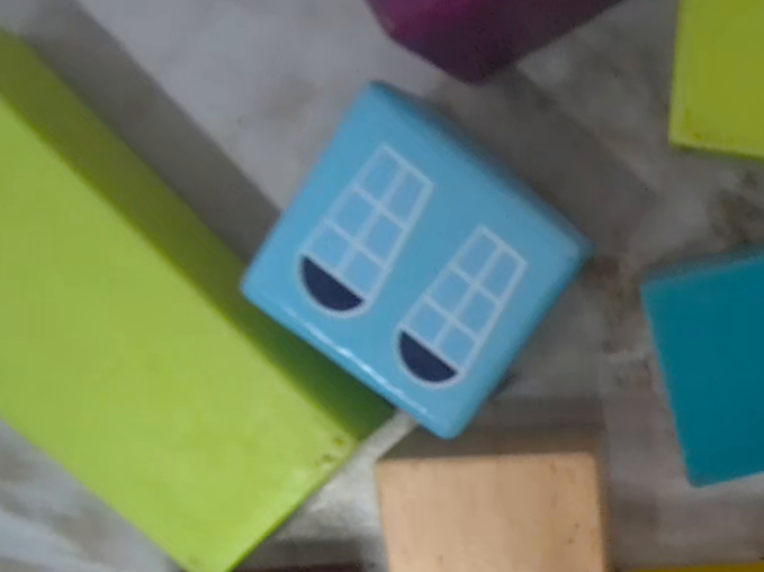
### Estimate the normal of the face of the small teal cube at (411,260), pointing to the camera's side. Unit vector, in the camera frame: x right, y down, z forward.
x=-0.34, y=0.12, z=-0.93

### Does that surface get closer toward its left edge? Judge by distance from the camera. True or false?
False.

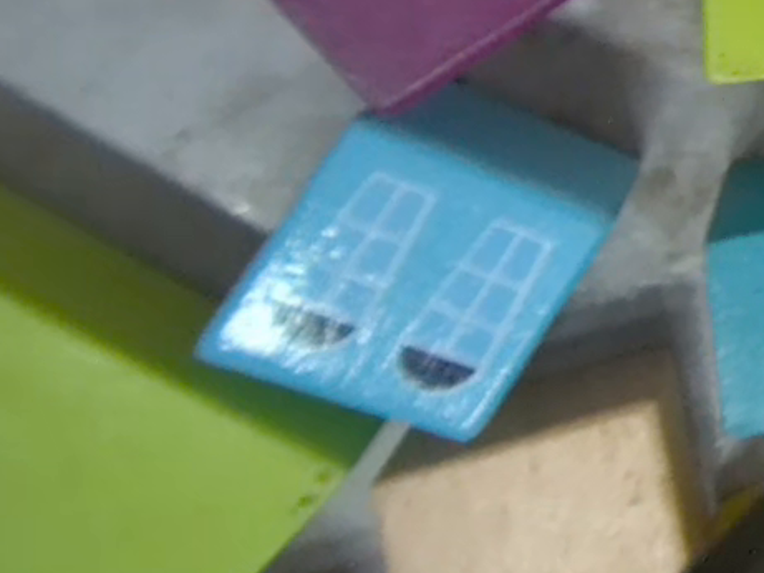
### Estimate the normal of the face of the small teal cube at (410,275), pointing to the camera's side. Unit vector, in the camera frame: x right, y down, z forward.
x=-0.27, y=0.39, z=-0.88

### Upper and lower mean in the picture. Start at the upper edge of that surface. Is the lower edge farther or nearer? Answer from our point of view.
Farther.

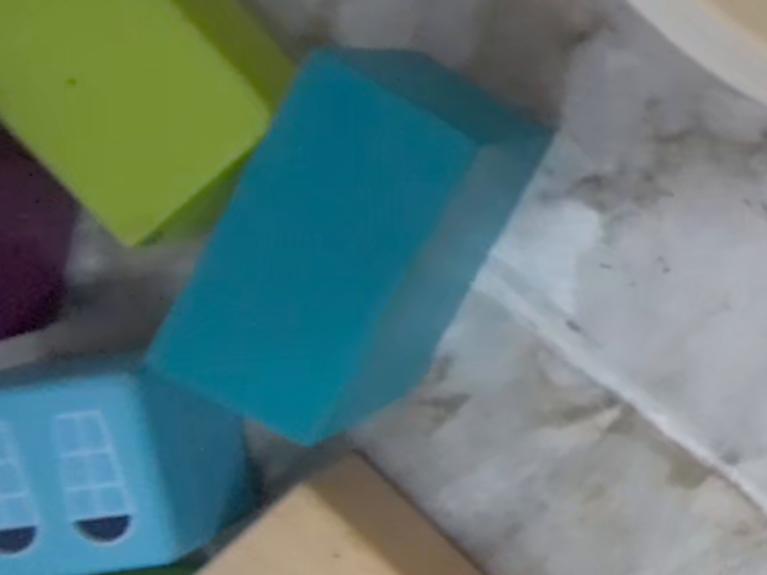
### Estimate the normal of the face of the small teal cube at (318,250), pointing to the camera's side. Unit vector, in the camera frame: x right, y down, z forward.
x=-0.48, y=0.19, z=-0.86

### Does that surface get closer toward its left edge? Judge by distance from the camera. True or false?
False.

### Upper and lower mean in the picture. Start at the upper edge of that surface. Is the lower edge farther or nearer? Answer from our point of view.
Farther.

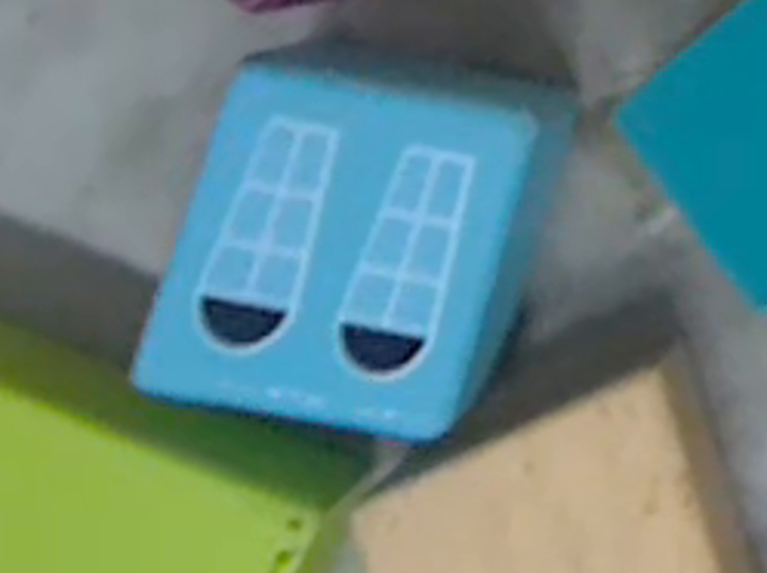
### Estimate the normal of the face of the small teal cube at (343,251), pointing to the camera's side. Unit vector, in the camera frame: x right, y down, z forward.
x=-0.29, y=0.16, z=-0.94

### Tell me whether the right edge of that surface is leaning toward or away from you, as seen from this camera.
Toward me.

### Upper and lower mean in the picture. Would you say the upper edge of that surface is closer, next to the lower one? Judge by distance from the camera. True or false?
True.

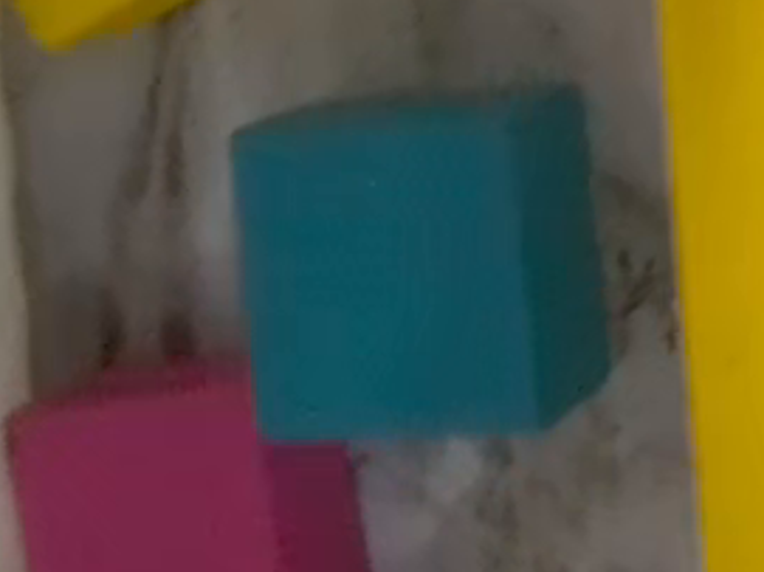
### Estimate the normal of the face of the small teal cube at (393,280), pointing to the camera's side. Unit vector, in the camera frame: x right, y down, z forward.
x=-0.45, y=0.26, z=-0.86

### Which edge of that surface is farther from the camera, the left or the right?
The left edge.

